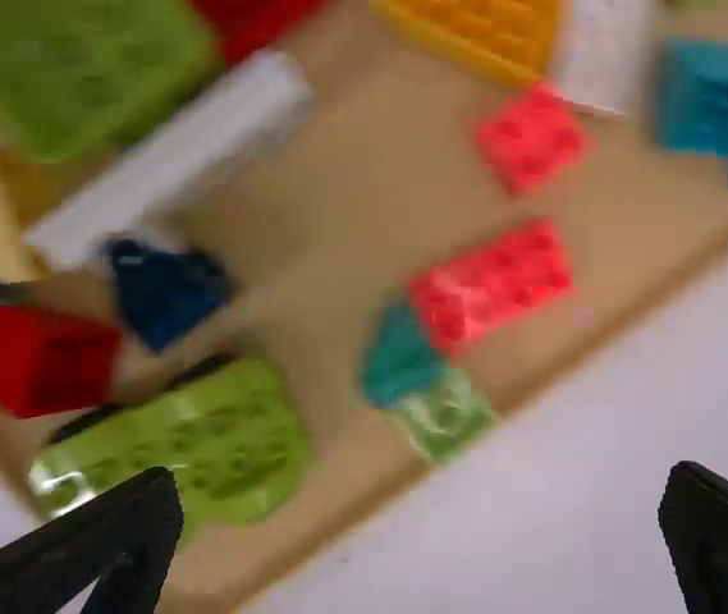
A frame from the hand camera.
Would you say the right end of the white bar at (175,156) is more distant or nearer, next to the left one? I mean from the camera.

nearer

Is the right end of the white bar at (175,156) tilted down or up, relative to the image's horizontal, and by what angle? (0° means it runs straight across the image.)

up by 34 deg

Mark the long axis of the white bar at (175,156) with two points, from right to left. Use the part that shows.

(301,71) and (34,251)

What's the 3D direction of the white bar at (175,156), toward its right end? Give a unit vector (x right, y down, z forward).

(0.84, -0.52, -0.16)

